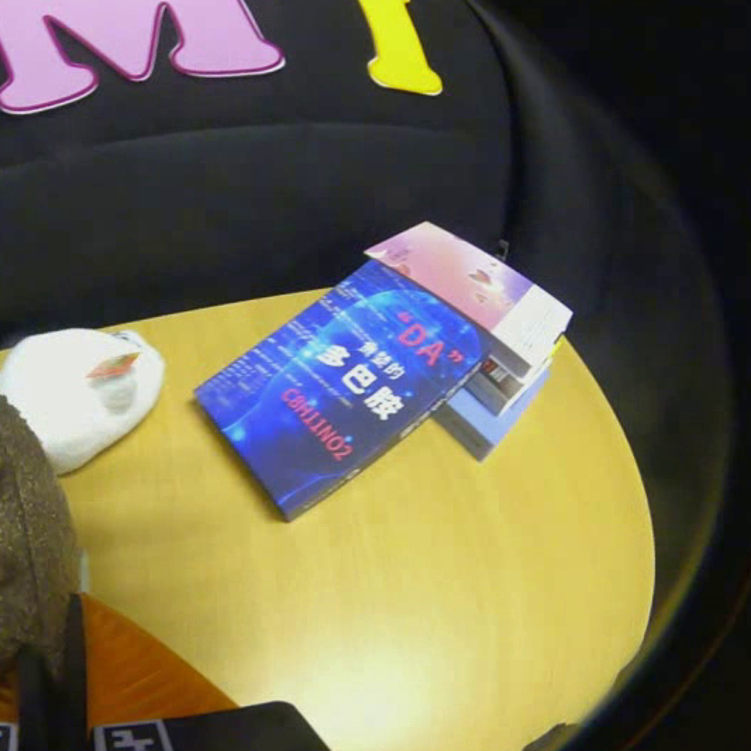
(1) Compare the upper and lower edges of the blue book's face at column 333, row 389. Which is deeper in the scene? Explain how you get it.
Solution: Normal (right, down, forward): [0.01, -0.53, -0.85]
Result: upper
